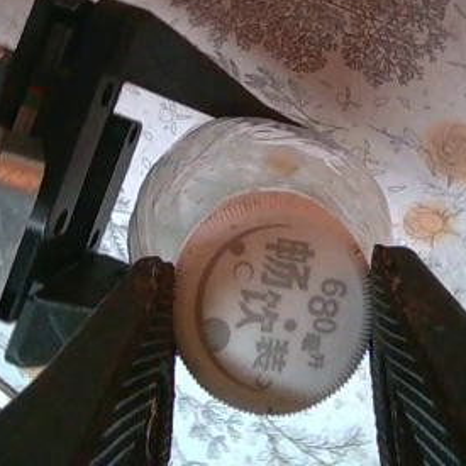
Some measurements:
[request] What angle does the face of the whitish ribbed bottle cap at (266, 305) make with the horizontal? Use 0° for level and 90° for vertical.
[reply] 16°
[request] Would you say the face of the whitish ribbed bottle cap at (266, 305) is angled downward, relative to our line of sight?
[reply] yes
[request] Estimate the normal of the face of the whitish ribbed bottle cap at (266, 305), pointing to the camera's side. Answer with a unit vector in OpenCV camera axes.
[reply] x=-0.01, y=0.12, z=-0.99
